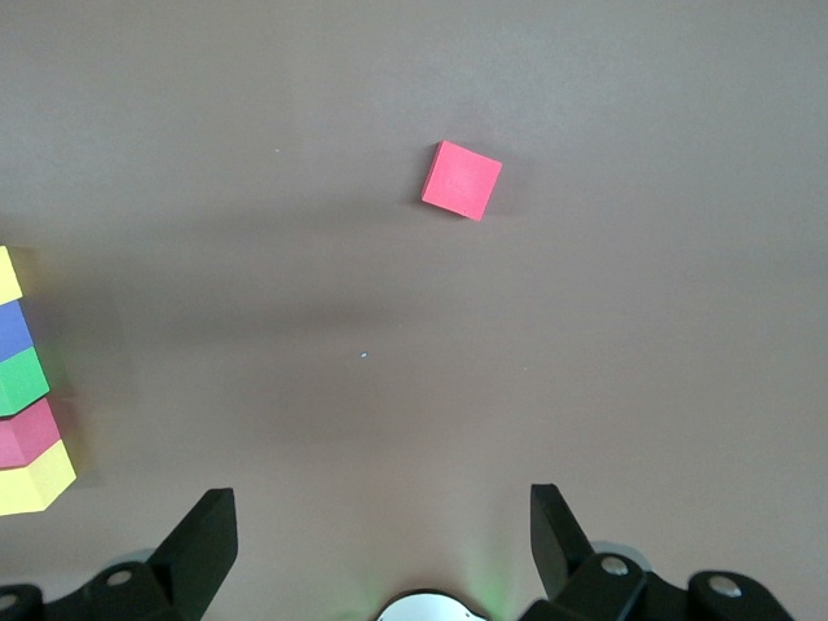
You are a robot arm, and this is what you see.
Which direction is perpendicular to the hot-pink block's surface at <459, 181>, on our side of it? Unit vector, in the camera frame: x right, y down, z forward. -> x=0.01, y=0.30, z=-0.95
